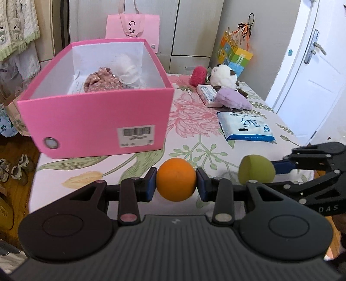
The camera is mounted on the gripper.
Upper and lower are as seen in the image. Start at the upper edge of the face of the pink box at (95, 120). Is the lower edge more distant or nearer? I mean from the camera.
More distant.

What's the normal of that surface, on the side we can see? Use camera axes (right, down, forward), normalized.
[0.25, 0.74, -0.62]

